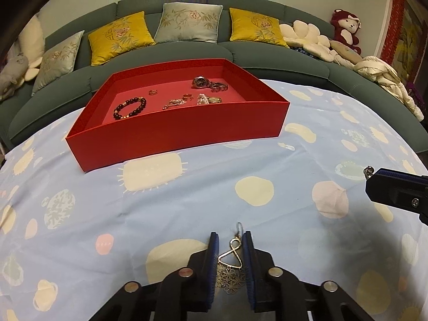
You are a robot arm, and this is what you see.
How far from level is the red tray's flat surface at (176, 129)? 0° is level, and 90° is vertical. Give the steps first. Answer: Normal (right, down, forward): x=0.26, y=0.68, z=-0.69
Up: x=0.02, y=-0.72, z=-0.69
Result: 90 degrees.
